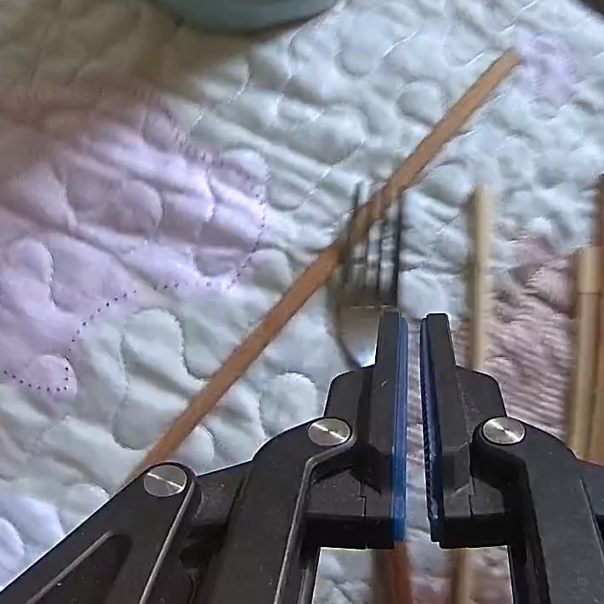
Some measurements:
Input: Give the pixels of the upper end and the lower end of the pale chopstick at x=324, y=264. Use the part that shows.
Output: x=516, y=51 and x=138, y=478
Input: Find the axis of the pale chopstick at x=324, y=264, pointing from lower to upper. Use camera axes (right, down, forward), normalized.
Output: x=0.65, y=-0.74, z=0.20
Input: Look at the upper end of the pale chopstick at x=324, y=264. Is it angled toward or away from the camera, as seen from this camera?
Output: Away from the camera
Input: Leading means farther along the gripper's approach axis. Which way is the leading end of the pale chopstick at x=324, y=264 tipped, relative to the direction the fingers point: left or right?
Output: Right
